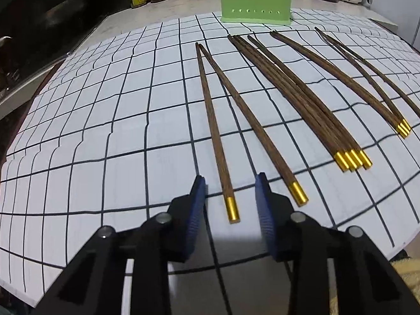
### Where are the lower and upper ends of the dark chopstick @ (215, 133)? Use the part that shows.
(235, 222) and (196, 44)

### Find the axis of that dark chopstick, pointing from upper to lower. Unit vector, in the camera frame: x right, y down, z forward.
(0.15, 0.82, -0.56)

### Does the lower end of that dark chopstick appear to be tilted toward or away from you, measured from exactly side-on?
Toward

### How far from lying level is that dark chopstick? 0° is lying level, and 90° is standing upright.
1°

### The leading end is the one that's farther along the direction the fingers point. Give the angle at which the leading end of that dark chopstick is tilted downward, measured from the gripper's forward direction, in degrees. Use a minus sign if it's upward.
-34

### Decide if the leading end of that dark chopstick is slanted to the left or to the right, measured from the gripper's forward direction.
Left

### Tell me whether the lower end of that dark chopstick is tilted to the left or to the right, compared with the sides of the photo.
Right

